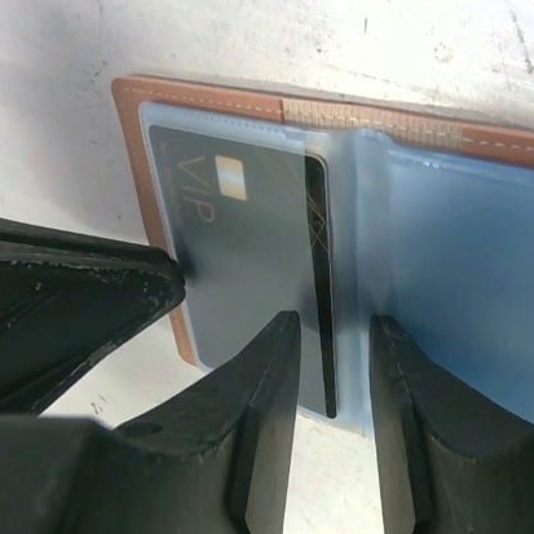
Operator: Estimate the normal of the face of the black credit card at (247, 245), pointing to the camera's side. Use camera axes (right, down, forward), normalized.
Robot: [-0.59, 0.48, -0.65]
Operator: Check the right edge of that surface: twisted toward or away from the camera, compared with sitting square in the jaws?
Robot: Toward the camera
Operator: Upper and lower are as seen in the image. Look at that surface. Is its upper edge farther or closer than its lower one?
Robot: Closer
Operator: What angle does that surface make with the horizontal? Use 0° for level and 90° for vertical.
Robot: 1°
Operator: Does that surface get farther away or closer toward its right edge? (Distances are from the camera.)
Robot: Closer
